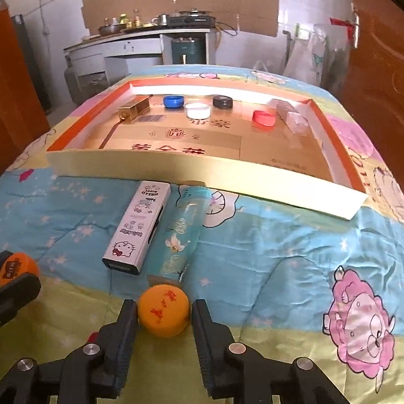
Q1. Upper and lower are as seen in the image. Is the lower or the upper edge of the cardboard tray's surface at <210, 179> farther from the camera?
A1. Lower.

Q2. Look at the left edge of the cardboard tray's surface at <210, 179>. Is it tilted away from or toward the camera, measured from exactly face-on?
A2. Away.

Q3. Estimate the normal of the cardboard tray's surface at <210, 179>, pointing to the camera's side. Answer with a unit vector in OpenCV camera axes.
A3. x=-0.18, y=0.71, z=-0.67

